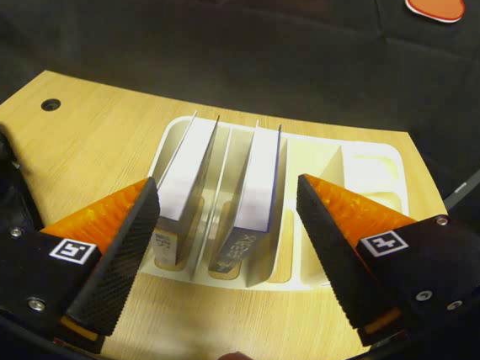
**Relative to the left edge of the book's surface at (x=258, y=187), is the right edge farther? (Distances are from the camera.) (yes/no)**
Yes.

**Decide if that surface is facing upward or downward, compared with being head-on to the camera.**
Up.

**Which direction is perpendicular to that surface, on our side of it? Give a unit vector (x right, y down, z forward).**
x=0.15, y=-0.59, z=-0.80

